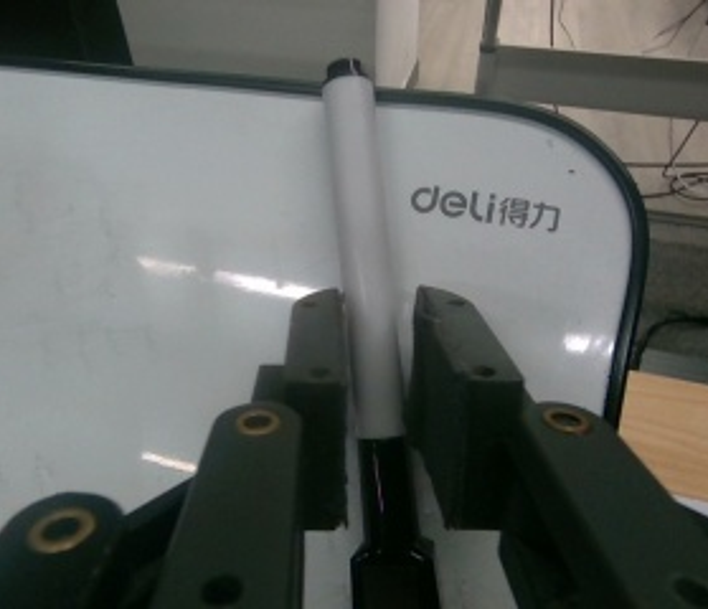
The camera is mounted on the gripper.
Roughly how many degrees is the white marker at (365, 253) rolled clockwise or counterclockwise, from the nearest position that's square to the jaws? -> 6° CCW
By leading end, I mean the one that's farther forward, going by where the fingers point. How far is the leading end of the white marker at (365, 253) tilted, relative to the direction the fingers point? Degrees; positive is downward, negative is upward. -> -69
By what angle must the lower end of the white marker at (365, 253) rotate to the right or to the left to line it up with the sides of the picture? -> turn it 6° left
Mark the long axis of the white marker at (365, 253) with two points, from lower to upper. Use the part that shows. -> (384, 437) and (345, 59)
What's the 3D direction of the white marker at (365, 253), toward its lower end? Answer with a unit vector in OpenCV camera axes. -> [0.10, 0.99, -0.06]
